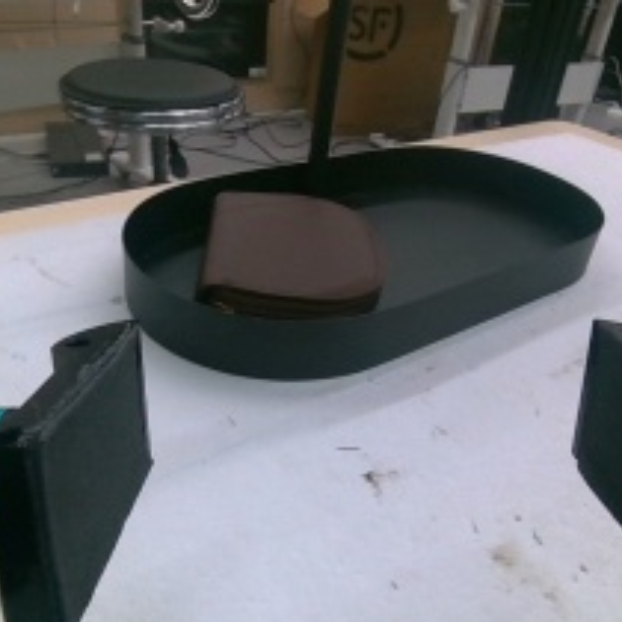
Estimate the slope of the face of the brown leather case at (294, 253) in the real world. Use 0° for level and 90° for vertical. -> 1 deg
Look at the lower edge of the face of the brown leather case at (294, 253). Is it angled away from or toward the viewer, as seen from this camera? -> toward the viewer
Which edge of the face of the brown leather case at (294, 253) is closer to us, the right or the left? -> the left edge
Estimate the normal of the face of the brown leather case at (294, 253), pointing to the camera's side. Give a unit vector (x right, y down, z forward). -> [0.11, -0.85, -0.52]
